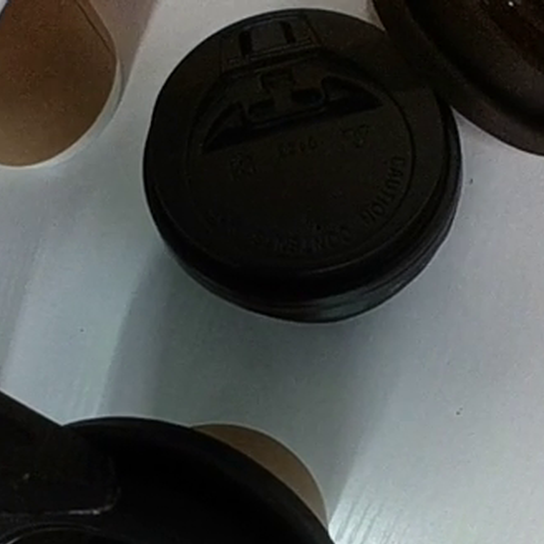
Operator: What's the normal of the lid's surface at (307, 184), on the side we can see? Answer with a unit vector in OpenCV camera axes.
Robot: [-0.16, -0.21, -0.96]
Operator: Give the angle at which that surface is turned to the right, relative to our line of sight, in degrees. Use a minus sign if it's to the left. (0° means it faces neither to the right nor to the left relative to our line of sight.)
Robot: -6
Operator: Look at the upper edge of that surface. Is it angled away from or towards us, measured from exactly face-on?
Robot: away
